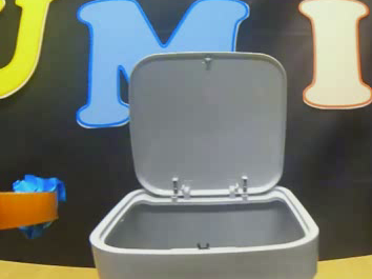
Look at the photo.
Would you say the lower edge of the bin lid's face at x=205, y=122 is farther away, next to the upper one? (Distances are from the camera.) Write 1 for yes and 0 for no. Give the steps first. Normal (right, down, forward): (0.00, 0.22, -0.98)
Result: 1
